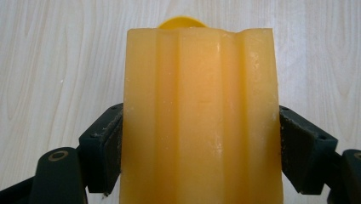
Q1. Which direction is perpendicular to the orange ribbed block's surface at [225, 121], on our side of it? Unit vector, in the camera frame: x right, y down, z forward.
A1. [0.09, -0.09, -0.99]

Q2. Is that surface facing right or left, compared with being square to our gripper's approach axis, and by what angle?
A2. 6 degrees right.

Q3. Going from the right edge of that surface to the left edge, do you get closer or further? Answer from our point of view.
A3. Closer.

